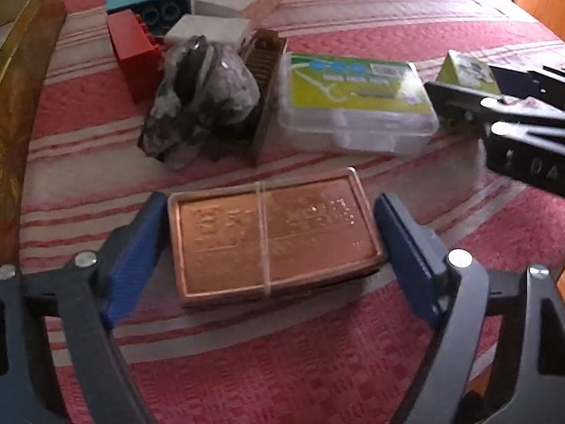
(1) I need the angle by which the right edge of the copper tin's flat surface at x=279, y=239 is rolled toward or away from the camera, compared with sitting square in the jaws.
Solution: away by 2 deg
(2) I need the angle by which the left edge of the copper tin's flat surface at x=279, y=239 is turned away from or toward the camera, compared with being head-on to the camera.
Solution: toward by 4 deg
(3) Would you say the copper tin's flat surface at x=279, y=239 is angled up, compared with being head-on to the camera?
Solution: yep
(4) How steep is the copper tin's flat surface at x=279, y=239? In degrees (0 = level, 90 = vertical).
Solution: 2 deg
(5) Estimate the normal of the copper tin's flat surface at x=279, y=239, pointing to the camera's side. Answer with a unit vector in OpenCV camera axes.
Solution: [0.07, -0.42, -0.90]
